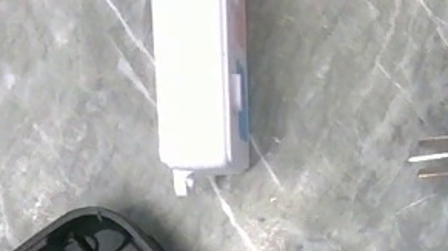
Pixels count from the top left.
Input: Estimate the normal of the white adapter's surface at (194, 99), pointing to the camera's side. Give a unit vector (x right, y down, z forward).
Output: [-0.16, -0.09, -0.98]
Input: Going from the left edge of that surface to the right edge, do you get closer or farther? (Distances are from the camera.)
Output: closer
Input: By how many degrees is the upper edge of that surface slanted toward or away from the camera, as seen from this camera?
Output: away from the camera by 7 deg
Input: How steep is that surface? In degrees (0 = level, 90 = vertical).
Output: 2 deg
